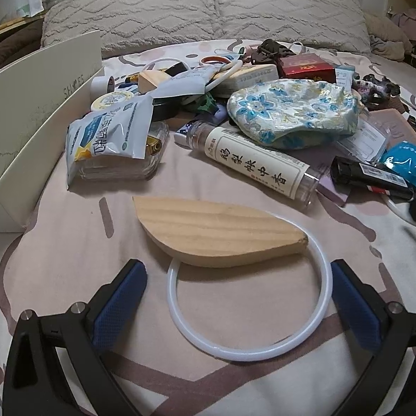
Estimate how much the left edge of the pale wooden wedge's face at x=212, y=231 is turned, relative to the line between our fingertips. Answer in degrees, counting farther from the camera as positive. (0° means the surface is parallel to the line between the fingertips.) -1
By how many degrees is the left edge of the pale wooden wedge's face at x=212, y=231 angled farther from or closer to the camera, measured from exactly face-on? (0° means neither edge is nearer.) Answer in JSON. {"direction": "farther", "degrees": 3}
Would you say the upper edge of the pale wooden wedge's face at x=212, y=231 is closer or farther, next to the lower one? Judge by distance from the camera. farther
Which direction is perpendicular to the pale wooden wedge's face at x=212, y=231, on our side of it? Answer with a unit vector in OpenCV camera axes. x=-0.07, y=-0.56, z=-0.83
